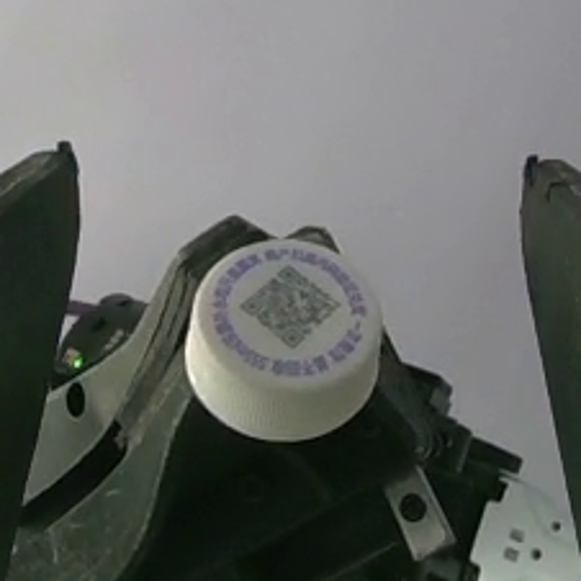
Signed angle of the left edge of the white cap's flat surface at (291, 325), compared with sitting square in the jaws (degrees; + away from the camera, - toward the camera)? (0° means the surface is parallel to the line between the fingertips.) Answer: -3
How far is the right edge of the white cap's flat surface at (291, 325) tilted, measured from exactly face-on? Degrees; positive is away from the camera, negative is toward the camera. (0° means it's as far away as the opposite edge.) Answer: 2
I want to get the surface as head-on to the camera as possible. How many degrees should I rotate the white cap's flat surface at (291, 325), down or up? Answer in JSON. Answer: {"turn": "down", "degrees": 29}
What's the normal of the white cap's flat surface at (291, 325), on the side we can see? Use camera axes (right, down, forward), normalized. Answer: x=0.04, y=-0.52, z=-0.86
